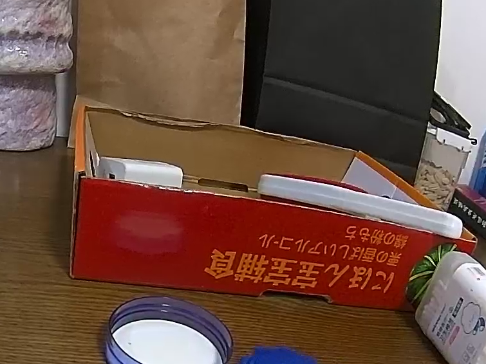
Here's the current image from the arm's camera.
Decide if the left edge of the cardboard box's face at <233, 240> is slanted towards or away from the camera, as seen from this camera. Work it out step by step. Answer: Normal (right, down, forward): (0.28, 0.40, -0.88)
Result: Towards the camera
